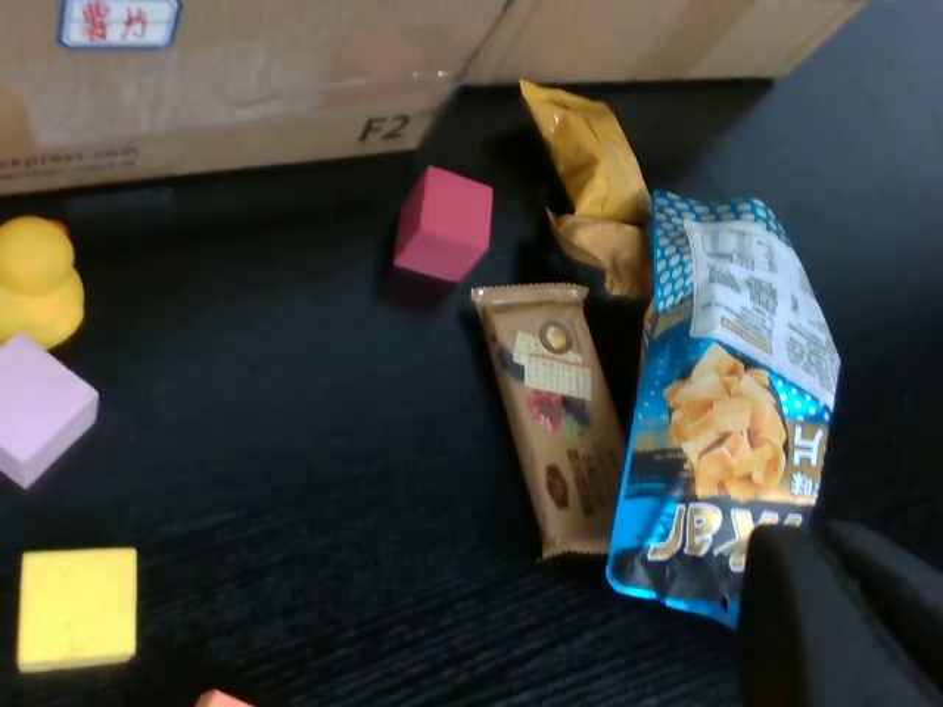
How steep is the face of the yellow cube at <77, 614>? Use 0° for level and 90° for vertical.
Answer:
6°.
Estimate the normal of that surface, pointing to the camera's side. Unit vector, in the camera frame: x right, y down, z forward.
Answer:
[0.37, -0.33, -0.87]
